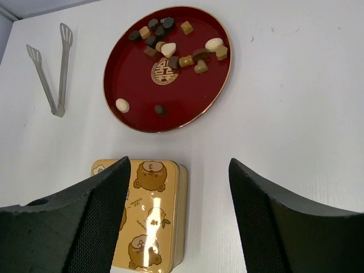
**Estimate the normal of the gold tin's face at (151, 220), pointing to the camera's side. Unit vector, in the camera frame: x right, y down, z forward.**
(-0.34, -0.24, -0.91)

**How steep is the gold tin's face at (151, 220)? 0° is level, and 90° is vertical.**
0 degrees

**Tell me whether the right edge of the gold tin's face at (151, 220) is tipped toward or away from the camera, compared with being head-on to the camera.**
toward the camera

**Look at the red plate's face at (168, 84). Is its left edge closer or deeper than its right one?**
deeper

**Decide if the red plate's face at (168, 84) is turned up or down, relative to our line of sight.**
up

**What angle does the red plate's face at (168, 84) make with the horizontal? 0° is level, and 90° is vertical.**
1 degree

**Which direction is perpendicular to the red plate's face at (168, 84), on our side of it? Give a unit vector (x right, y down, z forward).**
(-0.34, -0.23, -0.91)

